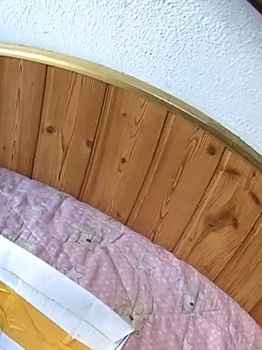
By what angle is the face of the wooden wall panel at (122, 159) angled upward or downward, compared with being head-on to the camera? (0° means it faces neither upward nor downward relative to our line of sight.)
Down by 15 deg
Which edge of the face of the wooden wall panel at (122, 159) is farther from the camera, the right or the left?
Left
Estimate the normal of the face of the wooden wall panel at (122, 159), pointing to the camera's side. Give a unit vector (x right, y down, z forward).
(-0.19, 0.29, -0.94)
